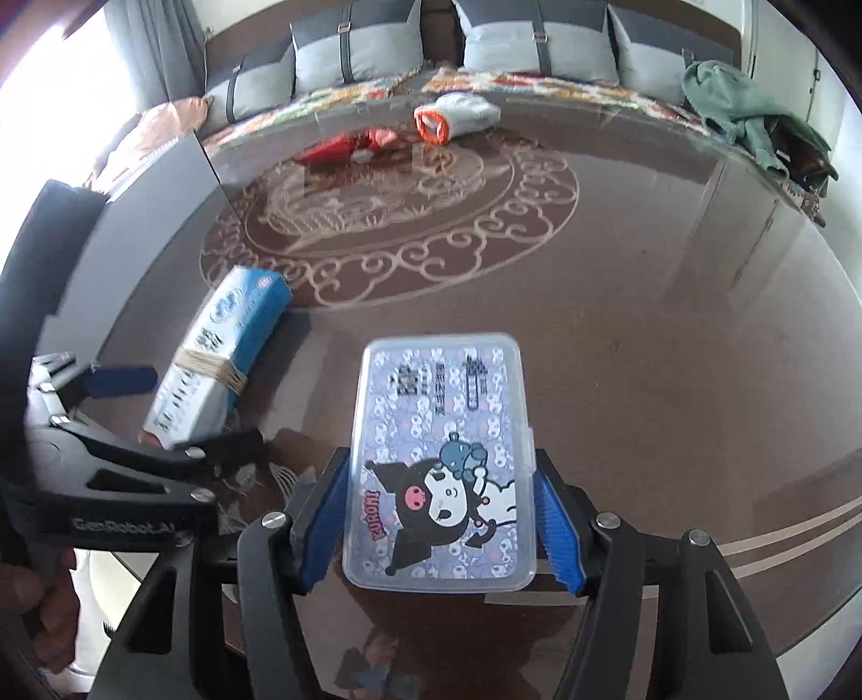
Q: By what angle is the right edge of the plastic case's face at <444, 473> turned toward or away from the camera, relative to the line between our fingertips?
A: toward by 4 deg
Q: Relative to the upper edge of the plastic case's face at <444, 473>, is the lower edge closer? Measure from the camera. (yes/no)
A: yes
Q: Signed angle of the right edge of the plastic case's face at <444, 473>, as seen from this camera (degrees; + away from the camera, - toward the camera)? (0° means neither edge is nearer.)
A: -2
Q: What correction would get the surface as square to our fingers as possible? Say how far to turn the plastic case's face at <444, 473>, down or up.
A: turn it down by 44 deg
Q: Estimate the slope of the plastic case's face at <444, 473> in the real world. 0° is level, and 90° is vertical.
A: 3 deg
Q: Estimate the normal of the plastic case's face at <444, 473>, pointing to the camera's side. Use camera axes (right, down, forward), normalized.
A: [-0.07, -0.54, -0.84]
